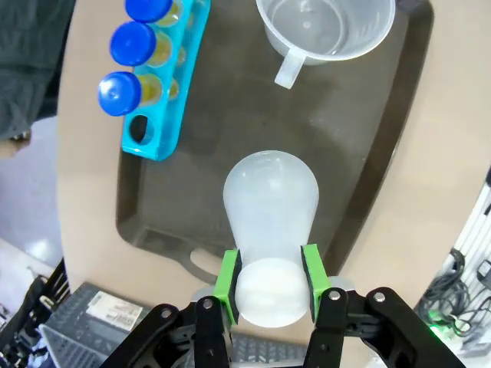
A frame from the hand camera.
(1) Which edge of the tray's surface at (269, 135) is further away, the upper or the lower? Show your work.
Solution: Normal (right, down, forward): [-0.09, 0.36, -0.93]
Result: Lower.
